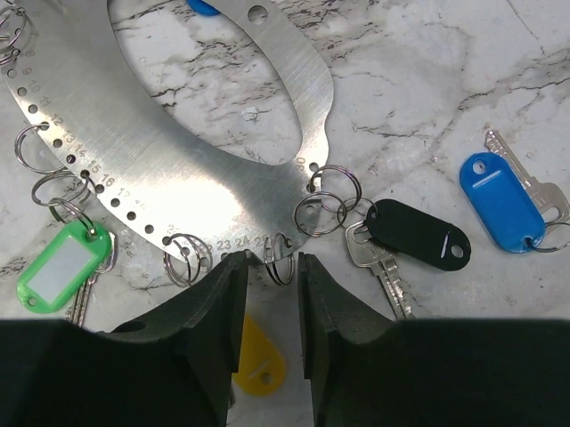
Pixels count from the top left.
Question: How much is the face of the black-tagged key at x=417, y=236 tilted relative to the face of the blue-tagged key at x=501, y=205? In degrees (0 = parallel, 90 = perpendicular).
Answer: 11°.

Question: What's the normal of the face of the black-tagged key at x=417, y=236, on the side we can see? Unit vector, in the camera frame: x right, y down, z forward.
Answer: [-0.01, -0.18, -0.98]

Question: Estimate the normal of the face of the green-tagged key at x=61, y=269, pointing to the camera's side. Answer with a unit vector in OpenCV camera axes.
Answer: [-0.01, -0.03, -1.00]

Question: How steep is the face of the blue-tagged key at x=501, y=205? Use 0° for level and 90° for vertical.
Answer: 9°.

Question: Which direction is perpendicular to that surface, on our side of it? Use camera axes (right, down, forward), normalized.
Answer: [-0.16, -0.07, -0.98]

